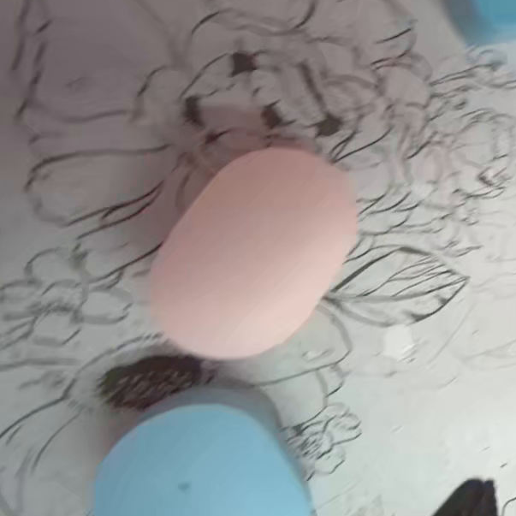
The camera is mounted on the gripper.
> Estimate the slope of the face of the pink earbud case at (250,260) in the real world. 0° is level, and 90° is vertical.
1 deg
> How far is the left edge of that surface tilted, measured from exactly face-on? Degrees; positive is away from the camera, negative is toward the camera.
3
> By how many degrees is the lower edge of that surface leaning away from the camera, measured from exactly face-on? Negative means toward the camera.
5
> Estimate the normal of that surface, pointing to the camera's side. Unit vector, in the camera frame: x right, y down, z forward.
x=-0.05, y=0.09, z=-1.00
